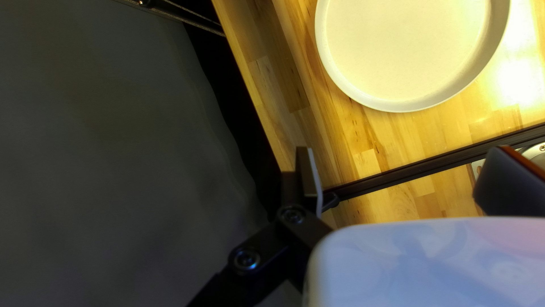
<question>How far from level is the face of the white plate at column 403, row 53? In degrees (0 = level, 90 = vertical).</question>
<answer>2°</answer>
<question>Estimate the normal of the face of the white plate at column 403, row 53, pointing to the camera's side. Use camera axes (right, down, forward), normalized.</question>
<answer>[-0.14, 0.24, -0.96]</answer>
